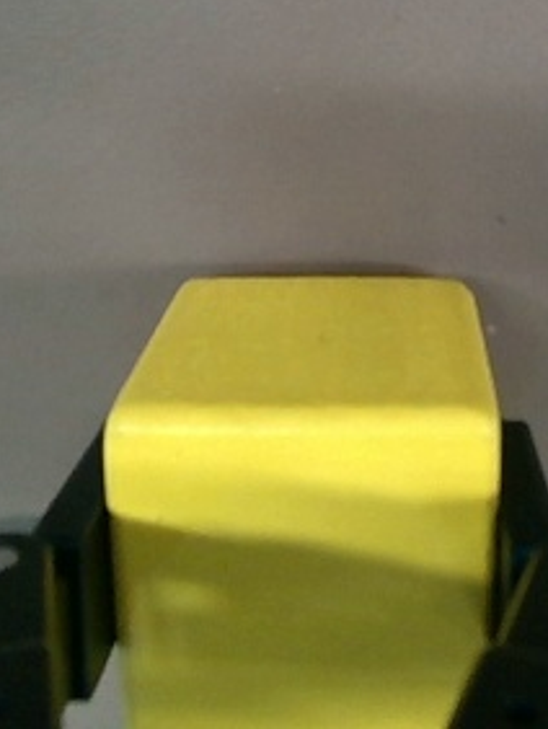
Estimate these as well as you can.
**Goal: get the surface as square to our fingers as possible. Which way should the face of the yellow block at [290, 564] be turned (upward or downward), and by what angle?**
Turn it 1 degree up.

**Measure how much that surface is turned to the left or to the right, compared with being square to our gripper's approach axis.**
0 degrees.

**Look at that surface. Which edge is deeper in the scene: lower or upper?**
Lower.

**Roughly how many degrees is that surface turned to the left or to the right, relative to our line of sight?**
5 degrees left.

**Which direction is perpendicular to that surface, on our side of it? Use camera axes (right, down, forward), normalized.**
[-0.10, 0.37, -0.92]

